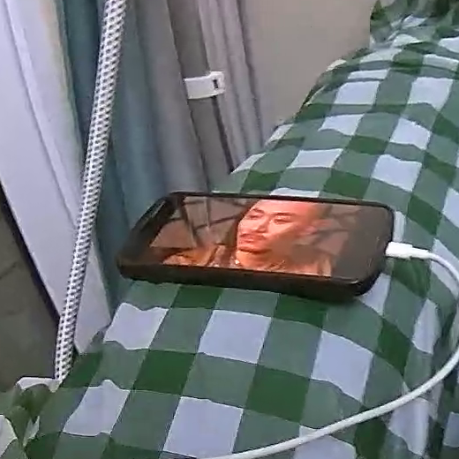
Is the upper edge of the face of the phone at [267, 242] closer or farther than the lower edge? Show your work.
Normal (right, down, forward): x=-0.18, y=-0.81, z=-0.55
Result: farther
